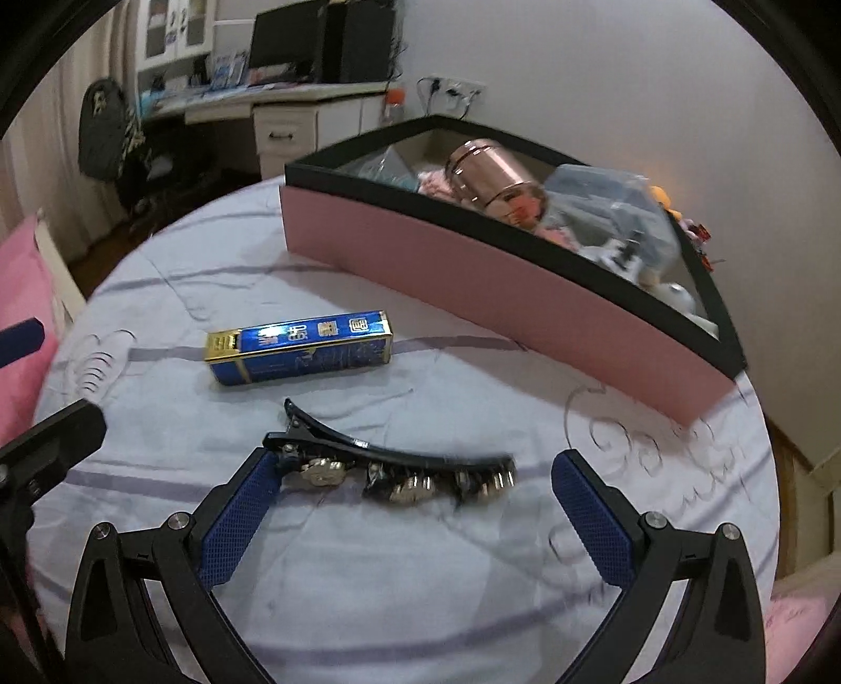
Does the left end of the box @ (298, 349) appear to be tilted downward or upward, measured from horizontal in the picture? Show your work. Ends: left (205, 364); right (392, 335)
Result: Downward
